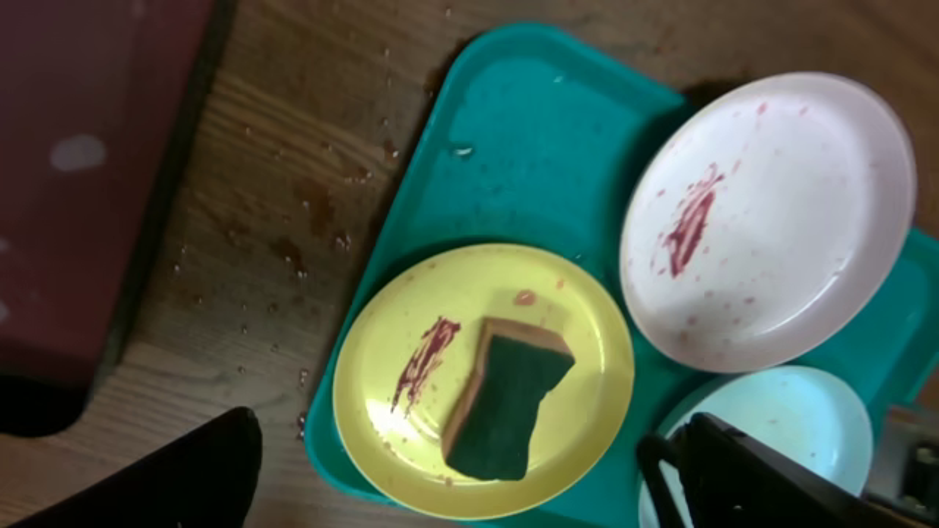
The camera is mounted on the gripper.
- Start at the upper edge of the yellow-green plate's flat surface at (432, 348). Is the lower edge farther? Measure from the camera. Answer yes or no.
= Yes.
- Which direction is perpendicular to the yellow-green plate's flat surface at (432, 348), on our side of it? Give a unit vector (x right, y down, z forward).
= x=0.14, y=0.24, z=-0.96
